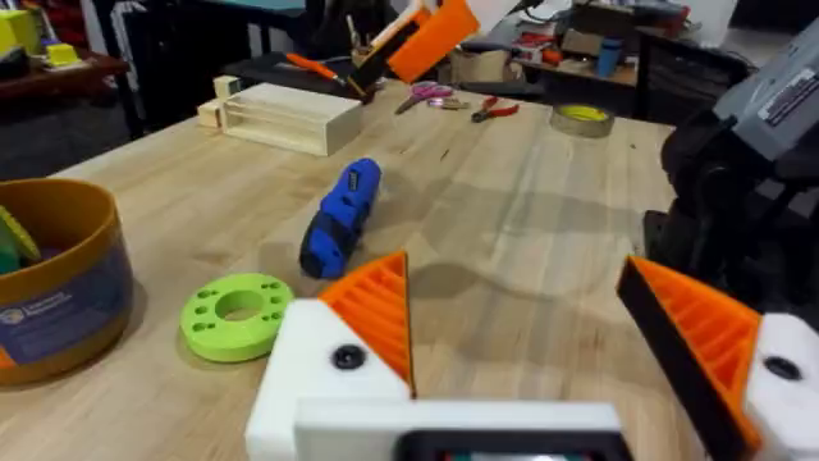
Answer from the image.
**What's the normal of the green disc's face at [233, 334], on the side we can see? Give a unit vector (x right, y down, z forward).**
[0.06, -0.84, -0.54]

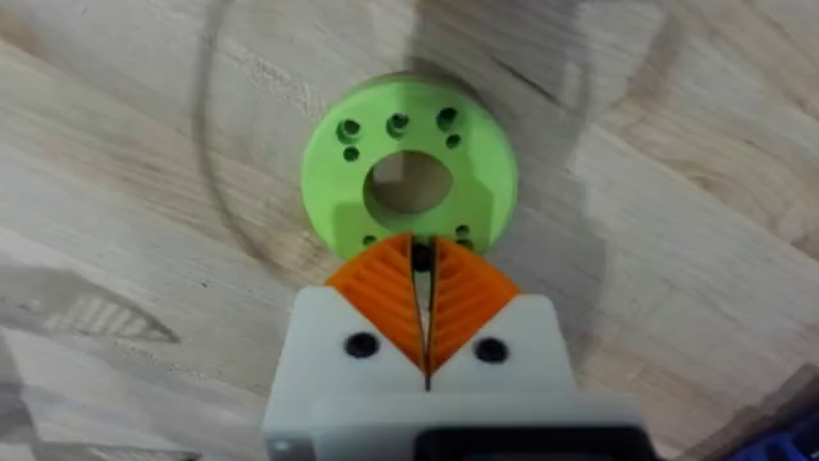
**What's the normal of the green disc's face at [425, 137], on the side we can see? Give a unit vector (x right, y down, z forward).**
[-0.02, 0.49, -0.87]

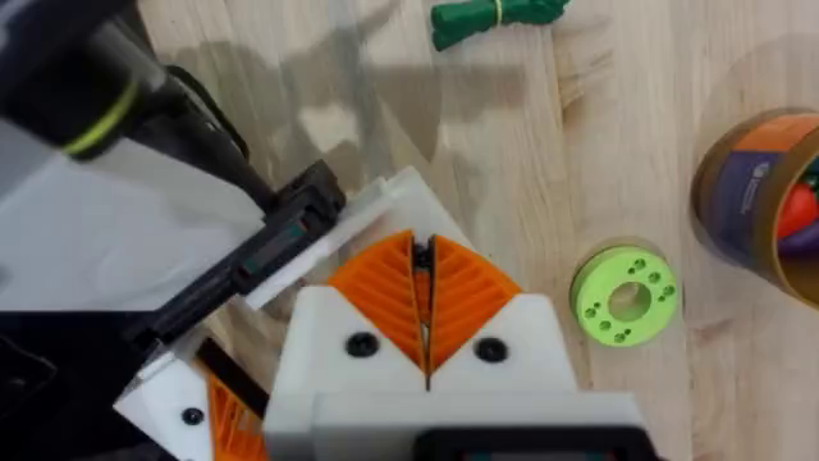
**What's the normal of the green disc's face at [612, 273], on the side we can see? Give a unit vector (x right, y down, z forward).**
[0.05, 0.29, -0.96]

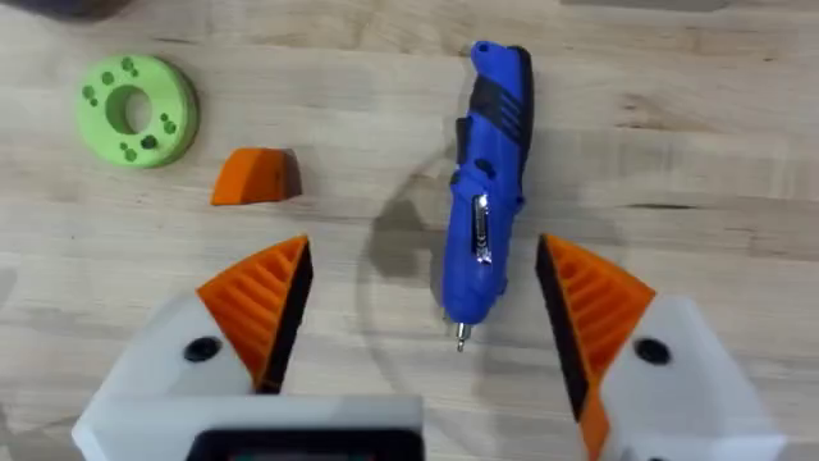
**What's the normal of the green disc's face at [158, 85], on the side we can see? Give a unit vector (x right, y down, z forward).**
[-0.07, 0.10, -0.99]

